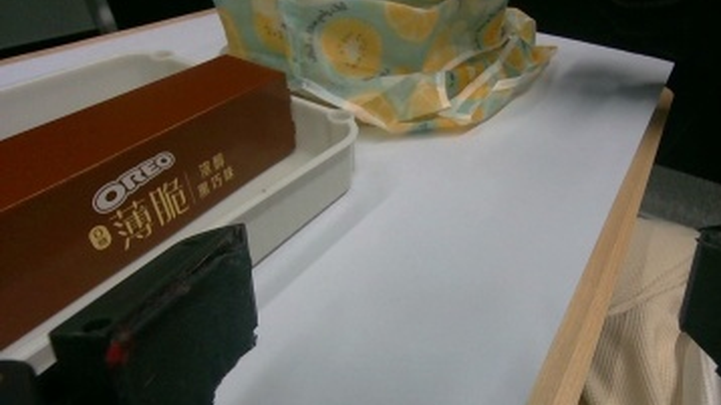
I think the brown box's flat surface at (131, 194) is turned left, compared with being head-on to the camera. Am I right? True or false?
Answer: false
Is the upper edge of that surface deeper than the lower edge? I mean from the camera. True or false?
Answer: false
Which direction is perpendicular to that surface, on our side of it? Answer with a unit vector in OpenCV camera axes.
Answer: (0.82, 0.31, -0.49)
